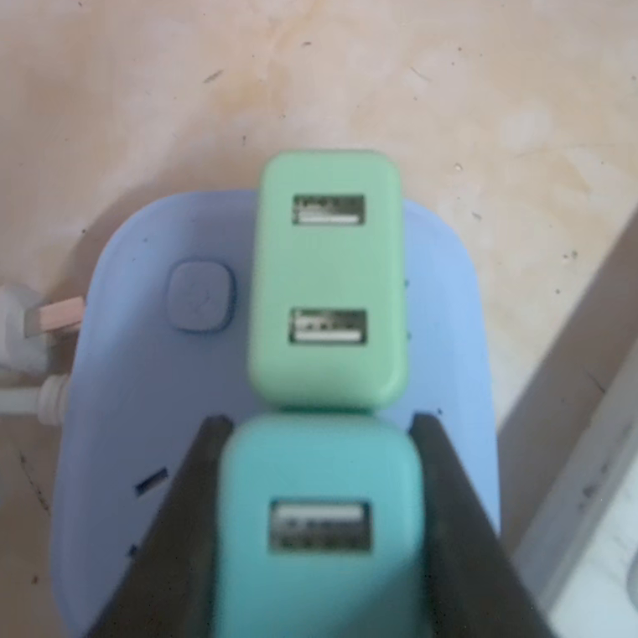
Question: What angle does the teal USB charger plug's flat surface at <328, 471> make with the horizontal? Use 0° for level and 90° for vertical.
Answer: 3°

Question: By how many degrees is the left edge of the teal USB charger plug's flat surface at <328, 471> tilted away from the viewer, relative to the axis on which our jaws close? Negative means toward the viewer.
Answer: 1

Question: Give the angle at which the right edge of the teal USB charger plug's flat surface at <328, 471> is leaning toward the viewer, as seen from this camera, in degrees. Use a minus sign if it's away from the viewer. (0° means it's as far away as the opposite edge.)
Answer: -1

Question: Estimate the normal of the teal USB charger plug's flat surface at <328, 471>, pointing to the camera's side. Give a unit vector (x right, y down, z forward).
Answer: [-0.01, -0.05, -1.00]

